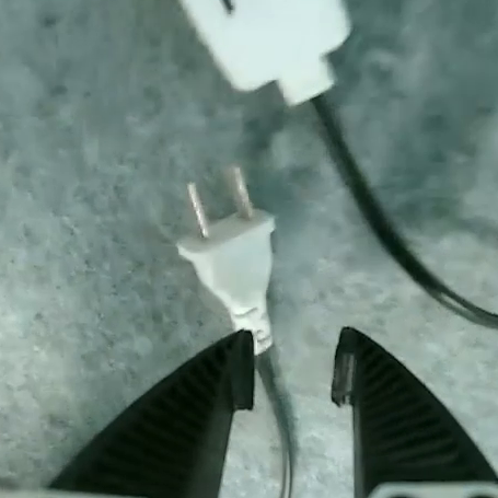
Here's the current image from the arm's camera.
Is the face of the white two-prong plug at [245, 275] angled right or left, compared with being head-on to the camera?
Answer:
right
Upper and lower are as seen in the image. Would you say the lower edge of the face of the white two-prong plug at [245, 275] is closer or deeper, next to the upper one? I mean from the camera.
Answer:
deeper
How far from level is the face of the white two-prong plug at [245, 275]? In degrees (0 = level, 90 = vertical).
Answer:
22°
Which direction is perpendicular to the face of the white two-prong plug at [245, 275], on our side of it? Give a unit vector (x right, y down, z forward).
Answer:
x=0.32, y=0.38, z=-0.87
